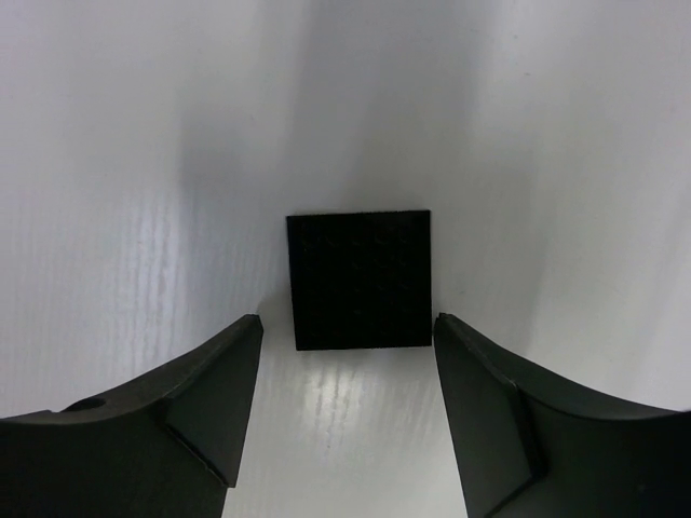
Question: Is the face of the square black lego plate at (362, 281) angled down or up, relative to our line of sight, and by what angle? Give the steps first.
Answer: Normal (right, down, forward): x=-0.03, y=0.21, z=-0.98
Result: Down by 15 degrees.

